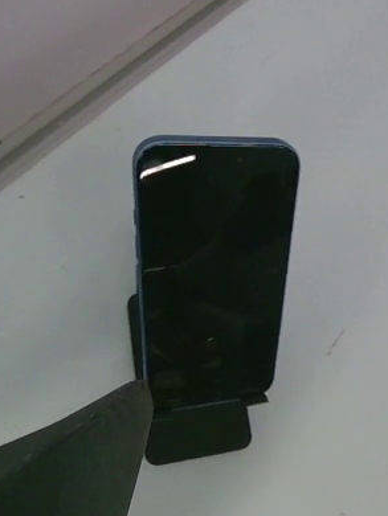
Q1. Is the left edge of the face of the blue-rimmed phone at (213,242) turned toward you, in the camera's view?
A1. Yes.

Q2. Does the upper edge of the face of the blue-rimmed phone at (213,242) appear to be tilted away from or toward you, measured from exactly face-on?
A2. Toward.

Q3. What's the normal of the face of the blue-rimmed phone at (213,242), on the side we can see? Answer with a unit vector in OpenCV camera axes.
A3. (0.16, 0.53, -0.83)

